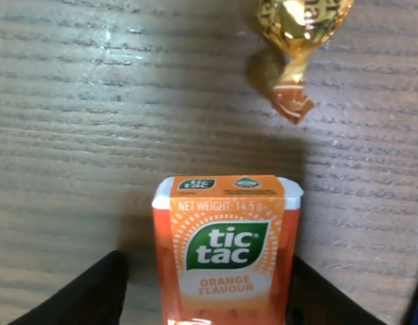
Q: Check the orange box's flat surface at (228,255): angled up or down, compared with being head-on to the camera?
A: Down.
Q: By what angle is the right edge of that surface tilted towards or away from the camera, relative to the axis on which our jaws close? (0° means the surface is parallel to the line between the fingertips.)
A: Away by 4°.
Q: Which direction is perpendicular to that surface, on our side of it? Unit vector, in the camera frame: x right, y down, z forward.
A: [0.04, 0.29, -0.95]
